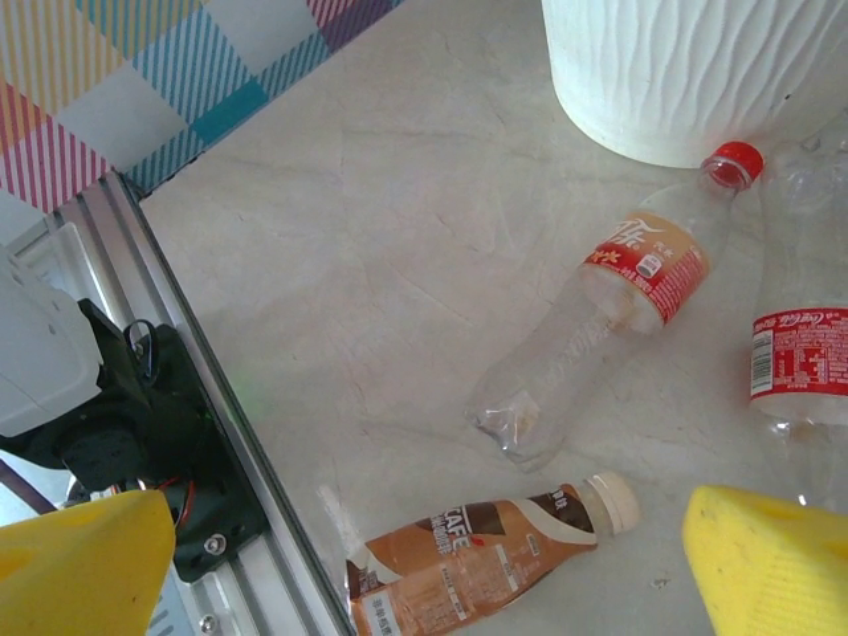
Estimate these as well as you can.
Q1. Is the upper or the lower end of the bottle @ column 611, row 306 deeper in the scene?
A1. Upper.

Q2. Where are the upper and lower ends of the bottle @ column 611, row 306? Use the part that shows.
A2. column 752, row 146 and column 491, row 441

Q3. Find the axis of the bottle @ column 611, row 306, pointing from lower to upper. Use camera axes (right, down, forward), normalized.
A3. x=0.68, y=-0.73, z=0.11

